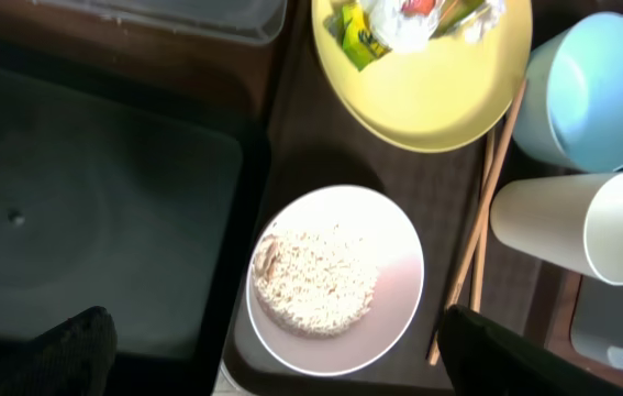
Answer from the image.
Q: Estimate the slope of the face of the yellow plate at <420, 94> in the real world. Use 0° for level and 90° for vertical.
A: 2 deg
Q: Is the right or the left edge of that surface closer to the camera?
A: left
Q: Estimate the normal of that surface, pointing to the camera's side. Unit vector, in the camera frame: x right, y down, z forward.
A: [0.36, 0.05, -0.93]
